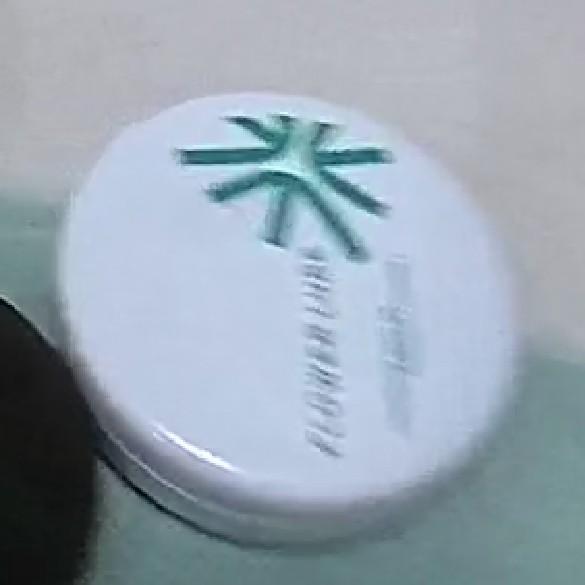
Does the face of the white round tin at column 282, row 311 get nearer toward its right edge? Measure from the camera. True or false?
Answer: false
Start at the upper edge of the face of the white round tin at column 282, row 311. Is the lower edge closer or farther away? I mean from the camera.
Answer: closer
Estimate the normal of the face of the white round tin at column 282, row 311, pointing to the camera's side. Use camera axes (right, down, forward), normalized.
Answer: (0.22, -0.47, -0.86)
